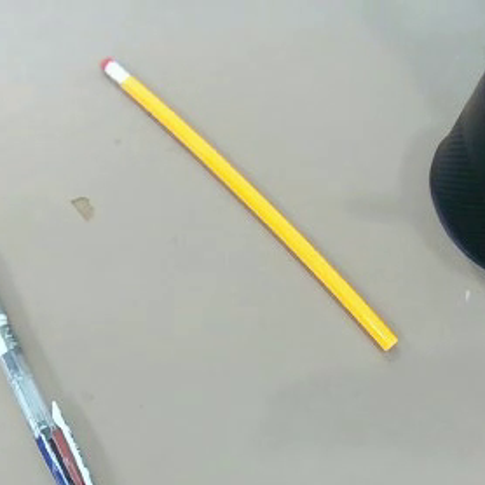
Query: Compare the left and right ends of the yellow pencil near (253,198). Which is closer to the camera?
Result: The right end.
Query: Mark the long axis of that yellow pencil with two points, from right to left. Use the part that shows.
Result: (391,348) and (103,62)
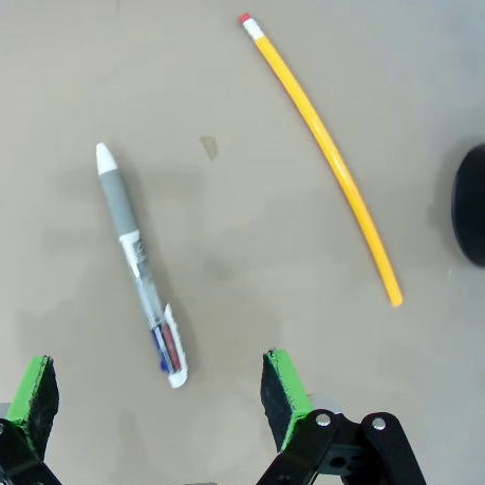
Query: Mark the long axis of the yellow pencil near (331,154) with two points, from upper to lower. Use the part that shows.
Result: (241,14) and (398,305)
